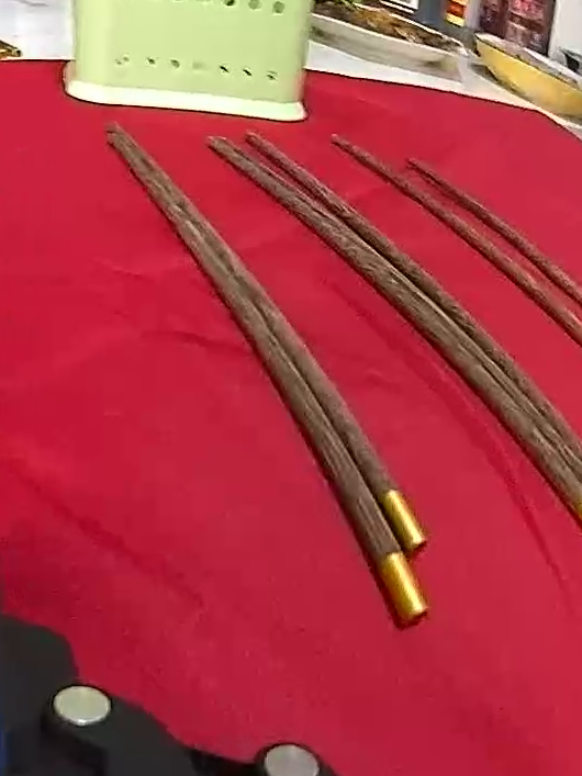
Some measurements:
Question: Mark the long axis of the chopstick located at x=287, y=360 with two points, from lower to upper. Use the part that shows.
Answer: x=426, y=615 and x=111, y=126

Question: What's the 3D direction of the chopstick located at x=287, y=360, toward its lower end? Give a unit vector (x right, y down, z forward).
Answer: x=0.43, y=0.67, z=-0.61

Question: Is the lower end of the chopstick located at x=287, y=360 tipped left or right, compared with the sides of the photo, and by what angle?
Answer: Right by 33°.

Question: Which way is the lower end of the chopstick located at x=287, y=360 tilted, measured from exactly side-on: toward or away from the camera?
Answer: Toward.

